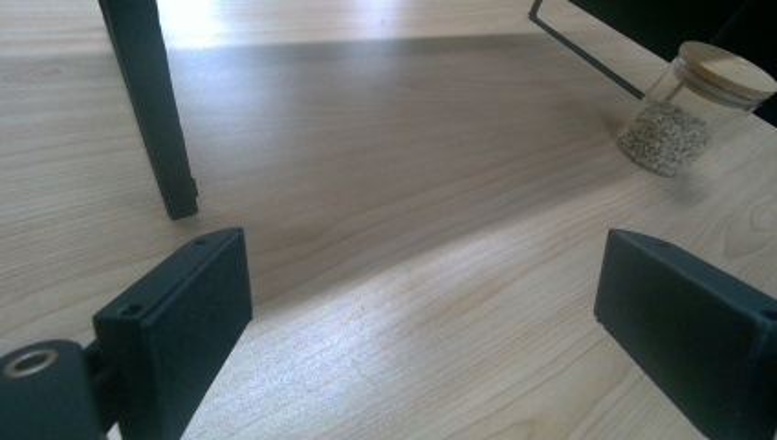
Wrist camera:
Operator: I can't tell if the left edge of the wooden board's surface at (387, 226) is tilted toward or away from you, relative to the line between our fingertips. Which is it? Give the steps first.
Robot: Normal (right, down, forward): [0.20, -0.66, -0.72]
Line between the fingertips: [1.00, 0.00, 0.00]
Result: toward
